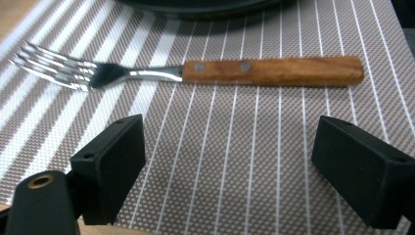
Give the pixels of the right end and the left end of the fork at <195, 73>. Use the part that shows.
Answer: <363, 72> and <13, 75>
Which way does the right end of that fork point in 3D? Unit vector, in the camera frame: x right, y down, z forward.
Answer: [0.97, 0.04, -0.23]
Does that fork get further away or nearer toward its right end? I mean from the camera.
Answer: nearer
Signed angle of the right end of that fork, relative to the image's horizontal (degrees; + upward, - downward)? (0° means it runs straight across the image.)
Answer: 0
